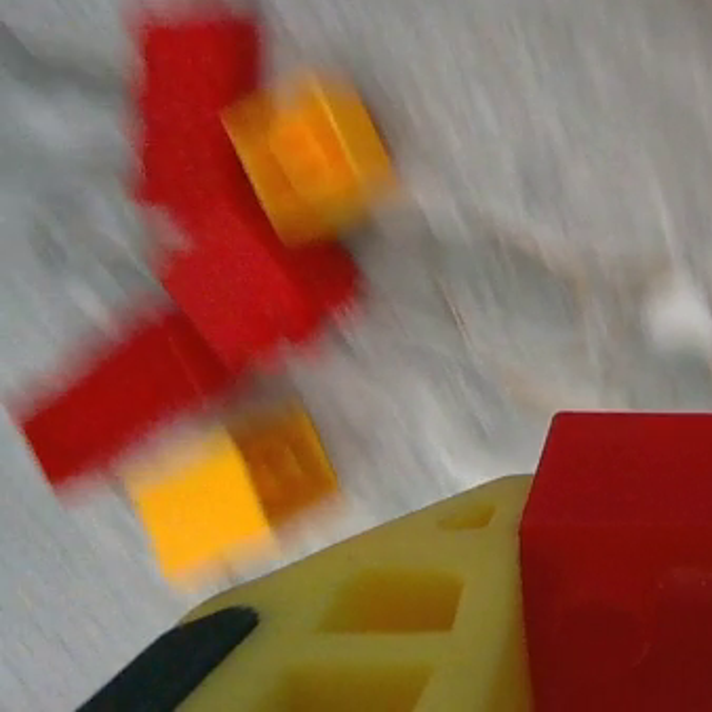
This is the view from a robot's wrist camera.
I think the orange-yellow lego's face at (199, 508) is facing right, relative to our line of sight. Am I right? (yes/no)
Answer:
No.
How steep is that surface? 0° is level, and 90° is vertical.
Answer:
1°.
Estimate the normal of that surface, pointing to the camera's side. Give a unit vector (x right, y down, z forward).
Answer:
x=-0.57, y=0.14, z=-0.81
